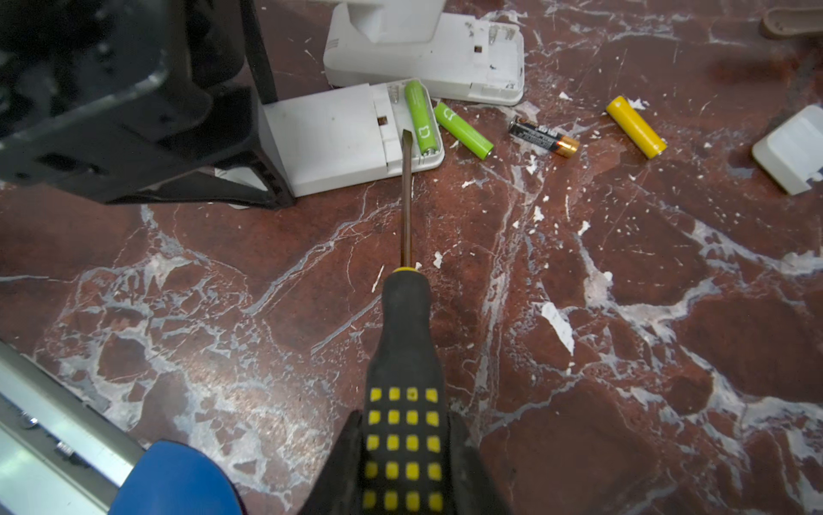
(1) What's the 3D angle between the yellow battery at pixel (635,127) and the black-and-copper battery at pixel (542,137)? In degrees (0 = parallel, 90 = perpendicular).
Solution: 36 degrees
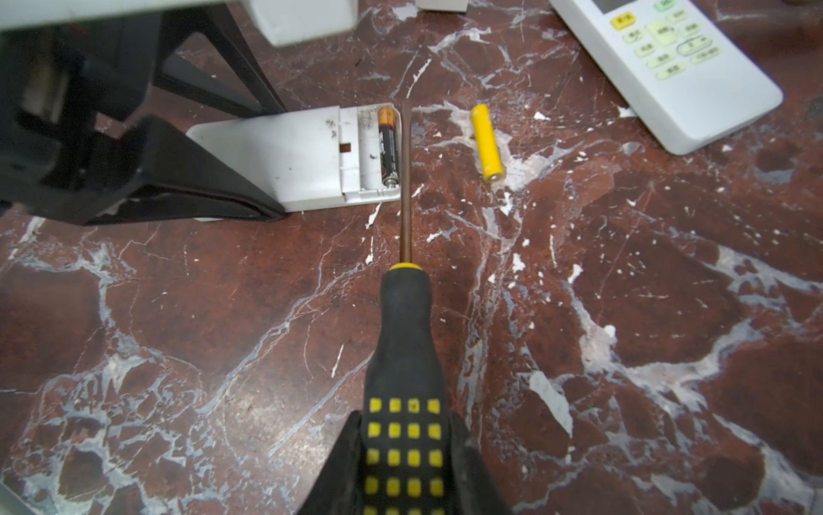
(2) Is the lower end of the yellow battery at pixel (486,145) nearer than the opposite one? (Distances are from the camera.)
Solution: Yes
